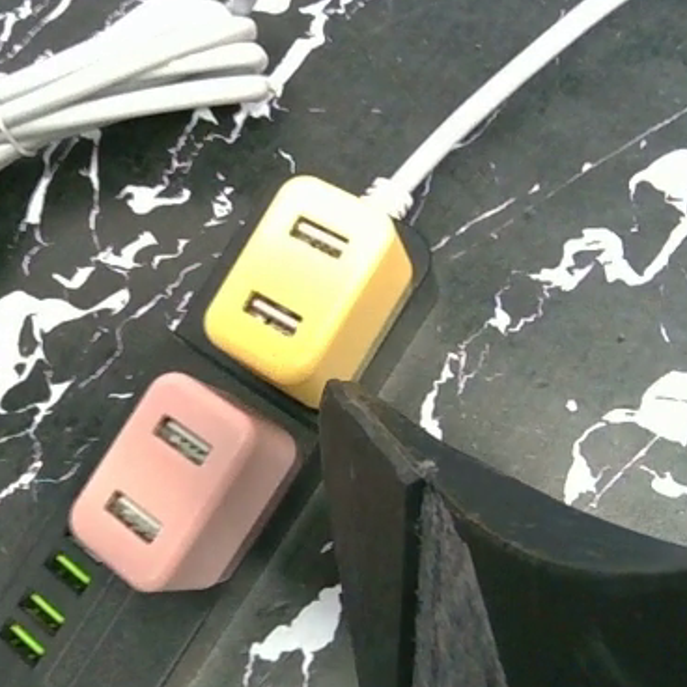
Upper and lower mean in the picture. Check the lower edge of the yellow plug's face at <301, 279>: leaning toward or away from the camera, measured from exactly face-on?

toward

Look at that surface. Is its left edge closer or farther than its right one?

farther

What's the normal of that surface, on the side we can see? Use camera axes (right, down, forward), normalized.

(-0.13, -0.17, -0.98)

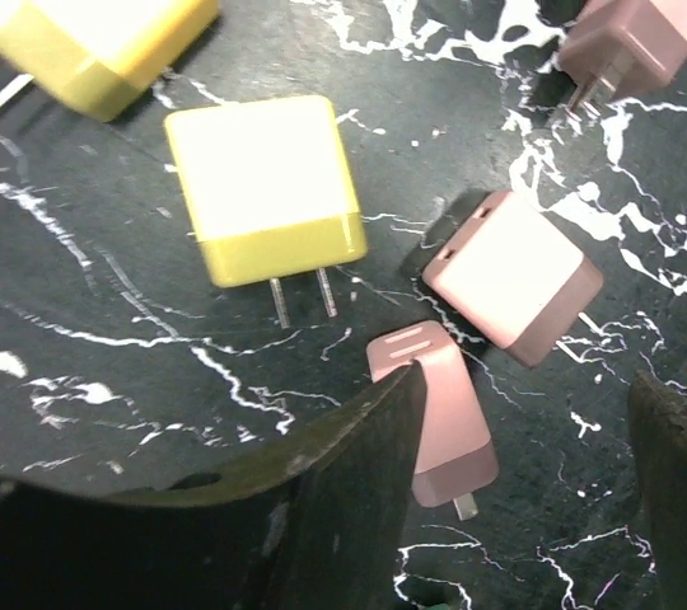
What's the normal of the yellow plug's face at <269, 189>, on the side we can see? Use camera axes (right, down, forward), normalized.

(0.04, 0.12, -0.99)

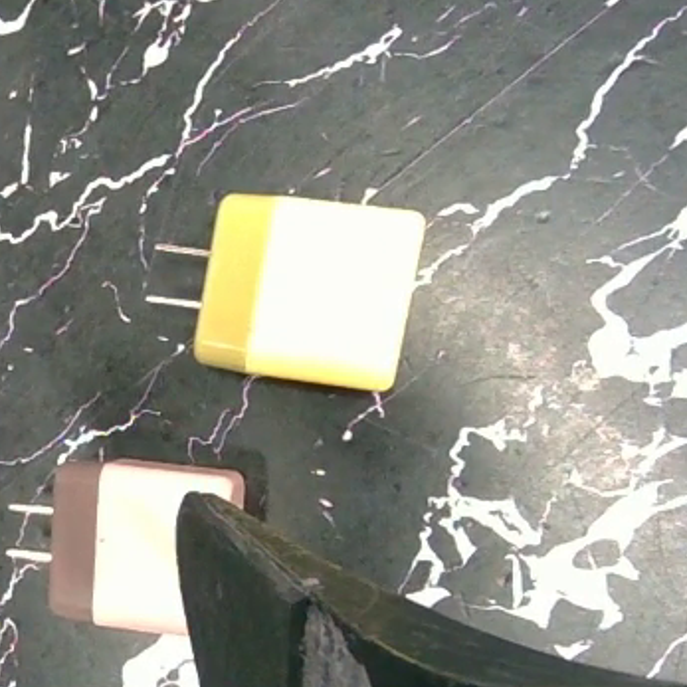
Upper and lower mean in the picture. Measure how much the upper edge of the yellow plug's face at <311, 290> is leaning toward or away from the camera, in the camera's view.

away by 7°

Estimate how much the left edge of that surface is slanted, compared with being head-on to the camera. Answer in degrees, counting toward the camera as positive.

-2

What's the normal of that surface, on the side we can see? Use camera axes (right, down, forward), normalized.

(0.00, -0.06, -1.00)

